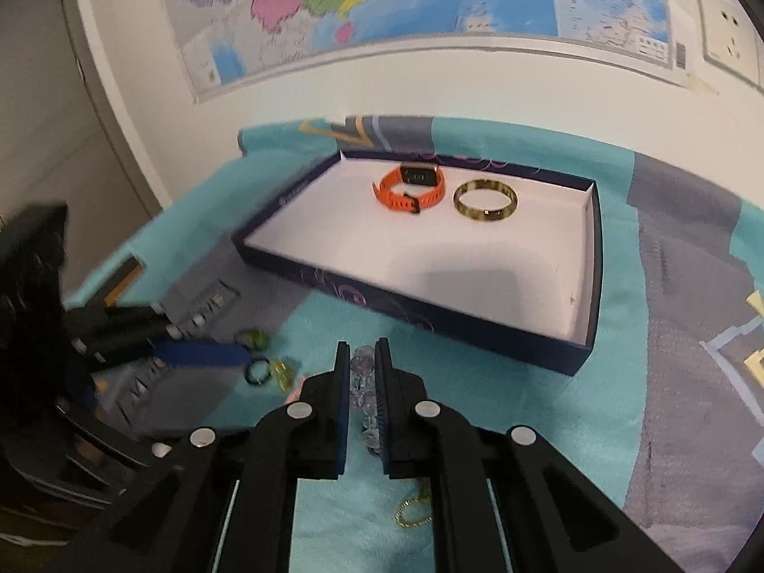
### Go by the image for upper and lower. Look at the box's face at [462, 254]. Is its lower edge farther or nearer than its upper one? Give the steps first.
Normal (right, down, forward): x=-0.18, y=-0.66, z=-0.73
Result: Nearer

